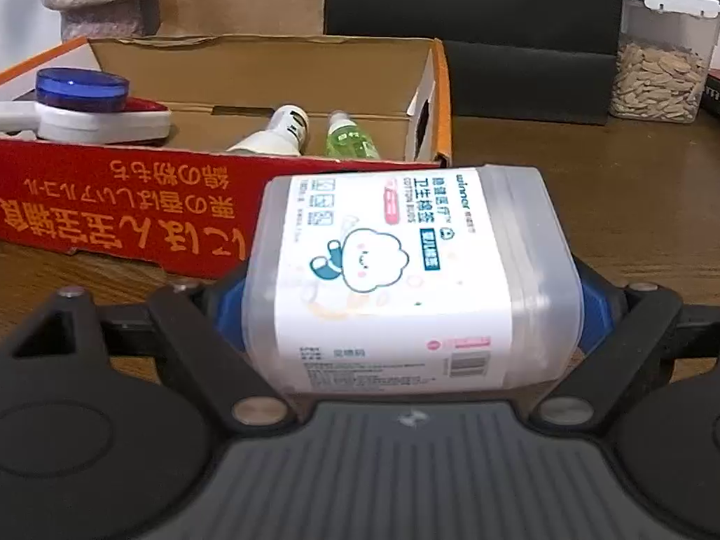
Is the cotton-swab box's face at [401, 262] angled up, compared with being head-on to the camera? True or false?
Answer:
true
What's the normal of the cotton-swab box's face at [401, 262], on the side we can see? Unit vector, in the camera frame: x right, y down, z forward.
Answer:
x=-0.05, y=-0.62, z=-0.79
